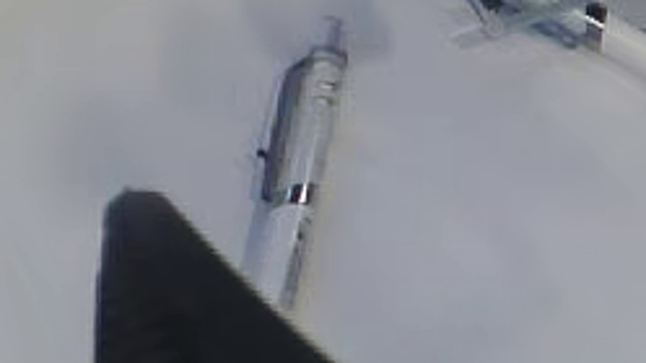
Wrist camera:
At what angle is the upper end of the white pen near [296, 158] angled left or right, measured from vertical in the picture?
13° right
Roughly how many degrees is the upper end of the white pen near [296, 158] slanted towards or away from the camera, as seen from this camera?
23° away
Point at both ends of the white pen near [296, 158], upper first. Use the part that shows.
[330, 17] and [263, 302]
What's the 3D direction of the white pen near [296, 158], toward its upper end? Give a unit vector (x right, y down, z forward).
x=0.22, y=-0.90, z=0.38
